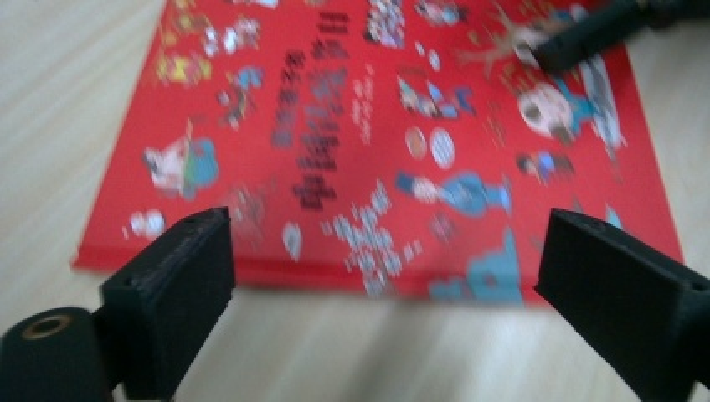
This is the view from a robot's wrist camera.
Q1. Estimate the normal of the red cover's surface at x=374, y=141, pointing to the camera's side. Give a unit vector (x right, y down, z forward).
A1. (0.02, -0.35, -0.94)

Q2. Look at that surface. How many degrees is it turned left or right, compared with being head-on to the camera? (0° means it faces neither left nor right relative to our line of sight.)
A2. 5 degrees right

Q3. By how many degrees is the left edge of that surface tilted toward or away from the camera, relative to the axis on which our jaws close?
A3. 1 degree toward the camera

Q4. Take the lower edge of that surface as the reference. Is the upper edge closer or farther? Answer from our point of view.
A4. farther

